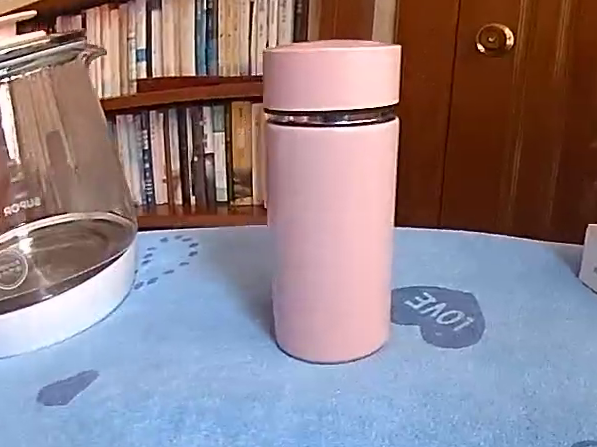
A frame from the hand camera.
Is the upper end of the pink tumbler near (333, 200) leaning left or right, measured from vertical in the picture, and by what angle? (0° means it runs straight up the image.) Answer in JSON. {"direction": "none", "degrees": 0}
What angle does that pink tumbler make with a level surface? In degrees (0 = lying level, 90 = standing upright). 88°
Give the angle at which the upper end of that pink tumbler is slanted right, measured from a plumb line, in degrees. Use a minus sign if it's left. -1
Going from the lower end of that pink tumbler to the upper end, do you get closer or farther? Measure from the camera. Closer
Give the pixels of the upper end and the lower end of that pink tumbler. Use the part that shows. (335, 40) and (337, 362)
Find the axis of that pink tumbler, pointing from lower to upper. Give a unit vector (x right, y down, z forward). (-0.05, -0.95, -0.32)
